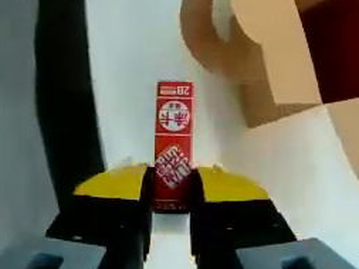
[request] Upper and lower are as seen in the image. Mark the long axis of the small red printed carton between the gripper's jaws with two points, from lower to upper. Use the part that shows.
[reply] (172, 212) and (175, 81)
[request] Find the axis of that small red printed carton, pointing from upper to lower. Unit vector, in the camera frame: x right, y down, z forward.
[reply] [-0.01, 0.99, -0.14]
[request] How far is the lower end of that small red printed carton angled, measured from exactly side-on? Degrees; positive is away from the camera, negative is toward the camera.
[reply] -6
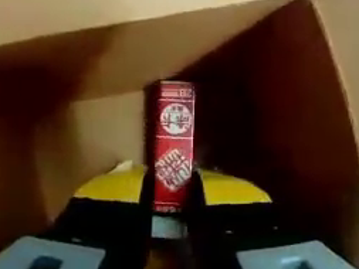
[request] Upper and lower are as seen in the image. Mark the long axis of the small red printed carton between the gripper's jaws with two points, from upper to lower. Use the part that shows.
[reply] (176, 81) and (169, 213)
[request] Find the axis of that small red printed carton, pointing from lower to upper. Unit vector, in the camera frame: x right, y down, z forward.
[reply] [0.05, -1.00, 0.02]
